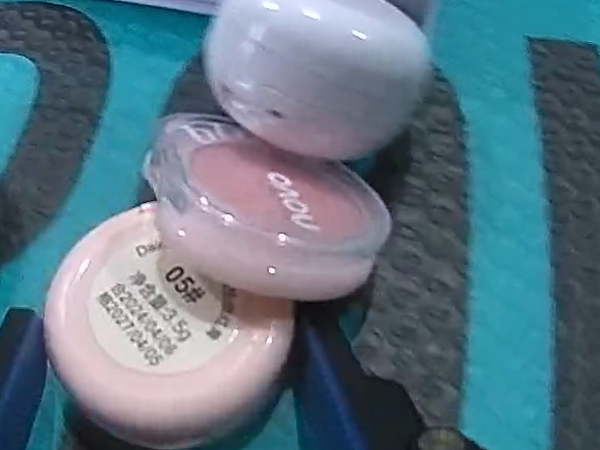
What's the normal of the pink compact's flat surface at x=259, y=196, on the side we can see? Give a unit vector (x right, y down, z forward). [0.35, -0.69, -0.63]
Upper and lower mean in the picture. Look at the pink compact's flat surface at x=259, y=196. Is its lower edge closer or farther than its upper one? Closer
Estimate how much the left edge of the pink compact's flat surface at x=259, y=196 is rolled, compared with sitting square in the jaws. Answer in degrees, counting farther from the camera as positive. -12
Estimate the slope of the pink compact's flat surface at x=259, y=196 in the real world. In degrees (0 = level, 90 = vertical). 28°
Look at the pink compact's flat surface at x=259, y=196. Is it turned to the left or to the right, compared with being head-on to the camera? Right
